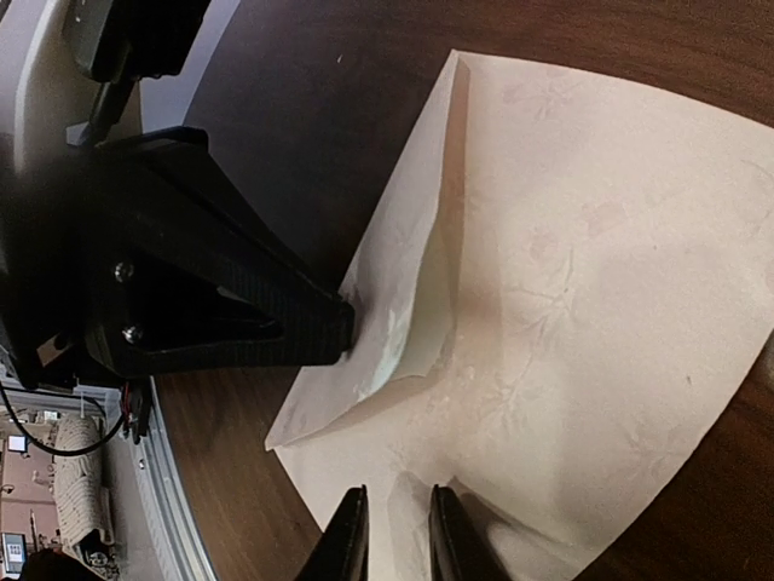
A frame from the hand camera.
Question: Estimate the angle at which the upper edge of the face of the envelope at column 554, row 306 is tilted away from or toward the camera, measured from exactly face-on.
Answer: 8° away

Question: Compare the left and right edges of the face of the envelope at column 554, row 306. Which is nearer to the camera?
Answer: right

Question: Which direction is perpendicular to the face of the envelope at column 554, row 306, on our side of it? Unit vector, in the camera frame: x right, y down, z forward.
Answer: (-0.71, -0.16, -0.68)

